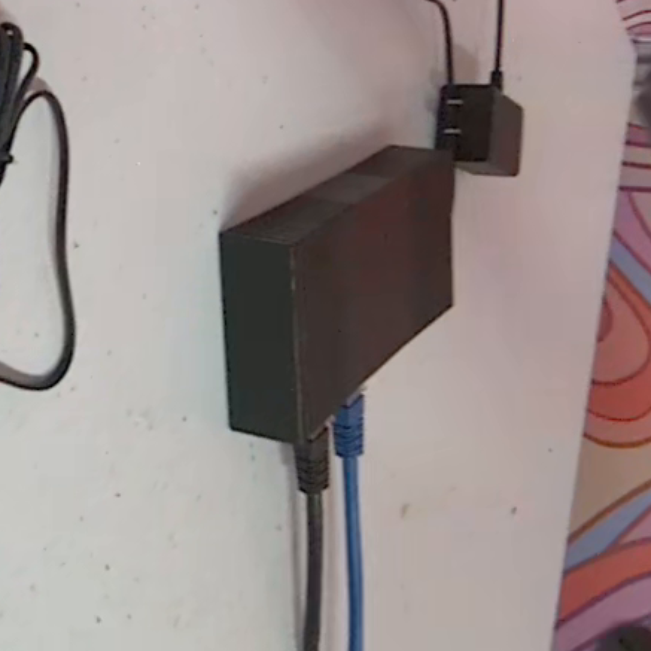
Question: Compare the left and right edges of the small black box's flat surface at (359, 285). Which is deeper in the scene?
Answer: Right.

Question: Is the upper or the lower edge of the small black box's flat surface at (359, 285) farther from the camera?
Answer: Lower.

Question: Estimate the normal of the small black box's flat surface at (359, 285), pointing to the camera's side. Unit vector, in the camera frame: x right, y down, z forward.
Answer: (0.89, 0.13, -0.43)

